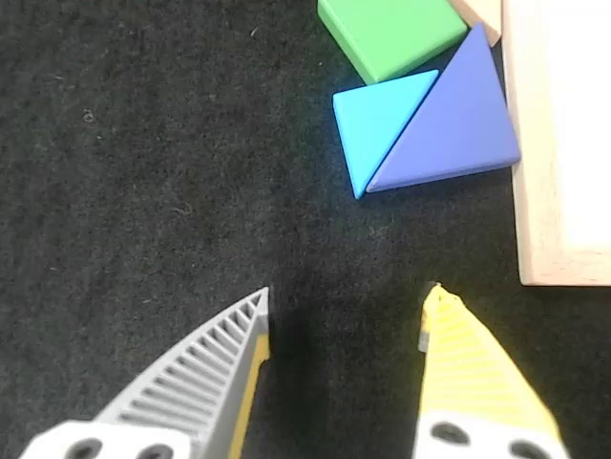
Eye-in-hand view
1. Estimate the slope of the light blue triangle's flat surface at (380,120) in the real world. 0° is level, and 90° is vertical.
1 degree.
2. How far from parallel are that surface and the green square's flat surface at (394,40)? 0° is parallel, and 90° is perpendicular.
1 degree.
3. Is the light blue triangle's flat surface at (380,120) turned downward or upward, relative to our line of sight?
Up.
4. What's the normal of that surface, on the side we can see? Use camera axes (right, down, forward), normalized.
(-0.01, -0.11, -0.99)
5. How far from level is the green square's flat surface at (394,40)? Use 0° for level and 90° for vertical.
3 degrees.
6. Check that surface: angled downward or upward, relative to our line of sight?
Up.
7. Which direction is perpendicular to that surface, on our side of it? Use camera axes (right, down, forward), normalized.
(0.01, -0.12, -0.99)
